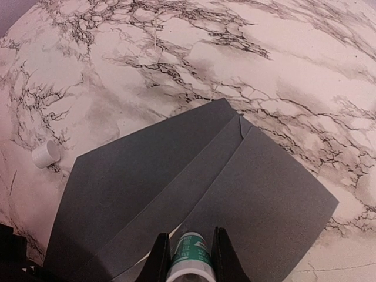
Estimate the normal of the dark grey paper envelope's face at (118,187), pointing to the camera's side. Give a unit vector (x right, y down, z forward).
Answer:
(-0.11, -0.36, -0.93)
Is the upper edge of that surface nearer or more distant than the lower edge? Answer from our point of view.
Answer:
more distant
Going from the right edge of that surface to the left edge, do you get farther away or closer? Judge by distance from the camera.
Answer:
farther away
